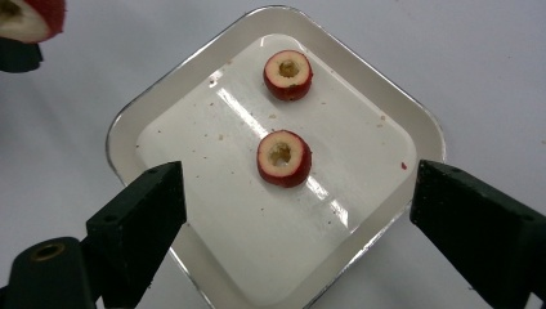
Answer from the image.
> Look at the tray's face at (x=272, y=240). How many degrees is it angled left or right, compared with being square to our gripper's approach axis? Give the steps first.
Normal (right, down, forward): x=-0.09, y=-0.31, z=-0.95
Fingers: x=-0.01, y=-0.31, z=0.95
Result: Left by 7°.
